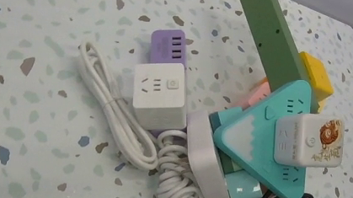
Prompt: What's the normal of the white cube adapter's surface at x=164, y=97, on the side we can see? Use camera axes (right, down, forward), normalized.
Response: [-0.06, -0.49, -0.87]

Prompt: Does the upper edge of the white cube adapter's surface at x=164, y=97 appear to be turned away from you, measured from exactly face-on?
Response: yep

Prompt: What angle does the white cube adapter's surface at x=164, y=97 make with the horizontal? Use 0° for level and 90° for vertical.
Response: 29 degrees

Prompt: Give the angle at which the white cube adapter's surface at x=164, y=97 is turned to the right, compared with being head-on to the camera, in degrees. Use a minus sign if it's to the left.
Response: -6

